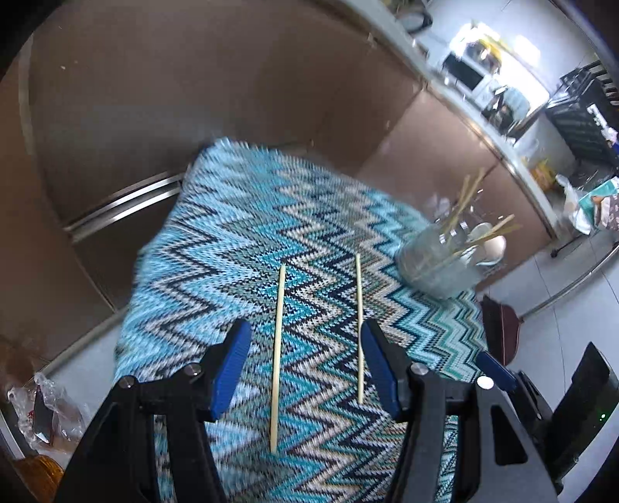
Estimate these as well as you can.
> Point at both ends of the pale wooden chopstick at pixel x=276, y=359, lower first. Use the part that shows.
x=273, y=453 and x=283, y=264
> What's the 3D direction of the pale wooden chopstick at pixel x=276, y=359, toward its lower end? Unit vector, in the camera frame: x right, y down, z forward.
x=0.00, y=0.81, z=-0.59
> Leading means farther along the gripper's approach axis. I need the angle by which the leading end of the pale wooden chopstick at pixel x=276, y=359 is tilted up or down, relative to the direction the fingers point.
41° up
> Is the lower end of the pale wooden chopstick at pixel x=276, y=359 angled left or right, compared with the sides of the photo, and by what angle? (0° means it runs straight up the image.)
3° left
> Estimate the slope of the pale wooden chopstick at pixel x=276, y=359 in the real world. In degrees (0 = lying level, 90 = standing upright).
0°
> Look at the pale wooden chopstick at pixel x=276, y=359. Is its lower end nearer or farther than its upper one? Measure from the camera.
nearer
